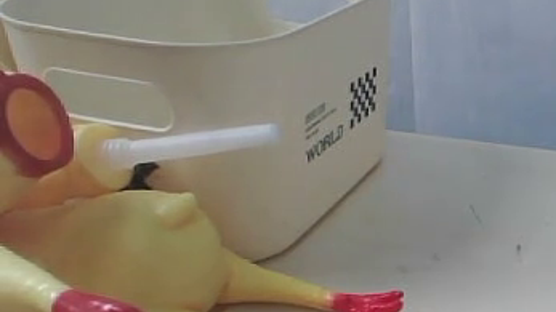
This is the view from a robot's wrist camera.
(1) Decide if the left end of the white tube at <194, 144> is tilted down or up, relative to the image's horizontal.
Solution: down
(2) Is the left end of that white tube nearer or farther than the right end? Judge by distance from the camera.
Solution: farther
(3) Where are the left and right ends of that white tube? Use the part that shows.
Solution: <102, 157> and <279, 132>
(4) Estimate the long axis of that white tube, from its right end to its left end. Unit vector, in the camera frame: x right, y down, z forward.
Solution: x=-0.94, y=0.16, z=0.29
